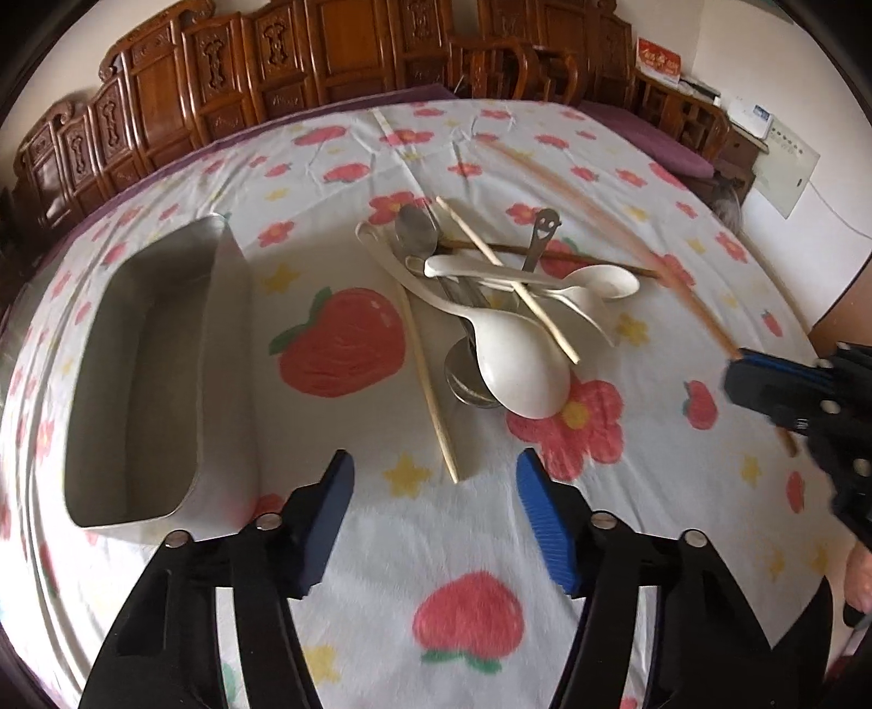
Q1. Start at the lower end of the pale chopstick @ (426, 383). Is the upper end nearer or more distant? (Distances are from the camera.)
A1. More distant.

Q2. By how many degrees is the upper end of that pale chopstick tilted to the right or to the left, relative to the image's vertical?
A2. 16 degrees left.

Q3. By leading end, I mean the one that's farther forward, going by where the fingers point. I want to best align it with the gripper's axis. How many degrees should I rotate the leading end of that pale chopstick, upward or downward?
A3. Turn it 43 degrees down.

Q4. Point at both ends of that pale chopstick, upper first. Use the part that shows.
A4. (398, 282) and (456, 483)

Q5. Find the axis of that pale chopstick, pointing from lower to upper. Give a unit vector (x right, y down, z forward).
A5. (-0.26, -0.80, 0.54)

